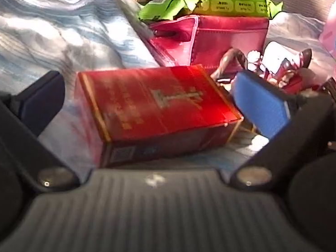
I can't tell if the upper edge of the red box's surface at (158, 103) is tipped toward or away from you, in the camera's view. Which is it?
away

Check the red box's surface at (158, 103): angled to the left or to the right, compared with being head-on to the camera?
right

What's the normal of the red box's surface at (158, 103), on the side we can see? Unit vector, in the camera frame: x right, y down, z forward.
[0.28, -0.66, -0.69]

